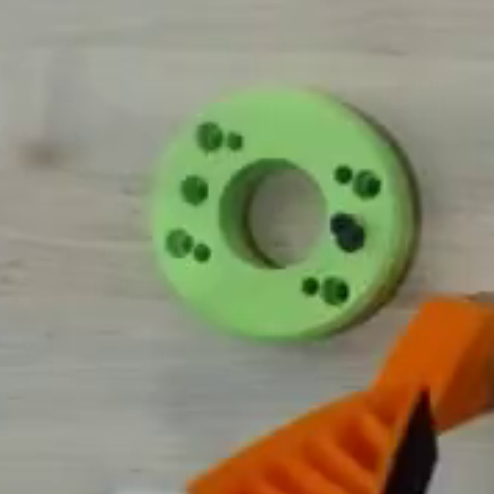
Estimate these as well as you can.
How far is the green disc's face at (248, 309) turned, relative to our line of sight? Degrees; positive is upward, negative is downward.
0
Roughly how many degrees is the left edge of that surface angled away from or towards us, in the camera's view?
Away from us by 24 degrees
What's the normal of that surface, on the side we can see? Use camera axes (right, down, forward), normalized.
(-0.41, -0.06, -0.91)
